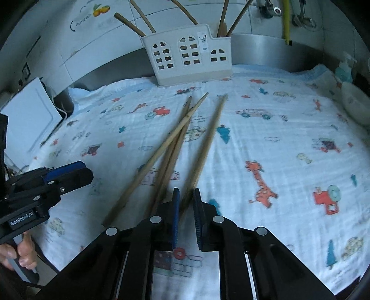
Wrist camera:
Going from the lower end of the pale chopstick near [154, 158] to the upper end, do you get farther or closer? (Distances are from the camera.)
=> Farther.
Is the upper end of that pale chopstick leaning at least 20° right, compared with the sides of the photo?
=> Yes.
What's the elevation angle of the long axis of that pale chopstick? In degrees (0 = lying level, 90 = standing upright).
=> 2°.
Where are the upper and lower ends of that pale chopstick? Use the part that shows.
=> [208, 93] and [104, 226]
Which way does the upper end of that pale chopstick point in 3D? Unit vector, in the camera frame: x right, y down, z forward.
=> (0.51, -0.72, 0.47)
